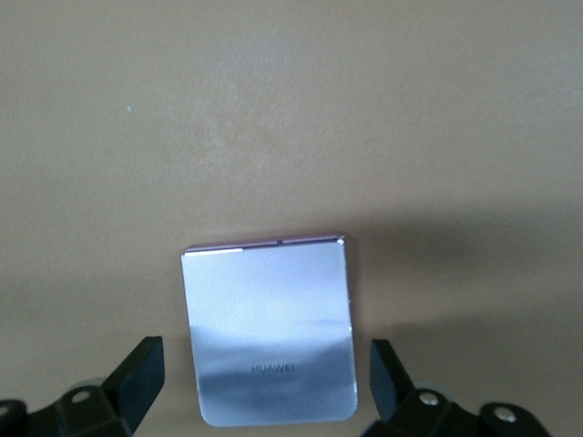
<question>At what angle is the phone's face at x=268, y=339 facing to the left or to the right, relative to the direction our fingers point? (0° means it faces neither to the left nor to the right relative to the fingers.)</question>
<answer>Left by 5°.</answer>
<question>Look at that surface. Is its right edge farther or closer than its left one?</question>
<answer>Closer.</answer>
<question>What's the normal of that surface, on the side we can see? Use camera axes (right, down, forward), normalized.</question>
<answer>[-0.08, 0.05, -1.00]</answer>
